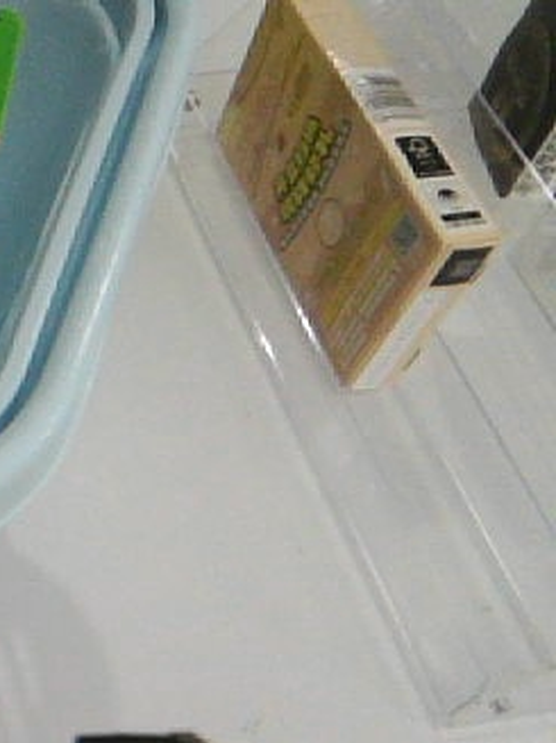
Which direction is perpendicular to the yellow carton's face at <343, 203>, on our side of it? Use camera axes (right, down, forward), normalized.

(-0.86, 0.09, -0.50)

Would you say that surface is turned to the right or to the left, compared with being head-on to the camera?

Left

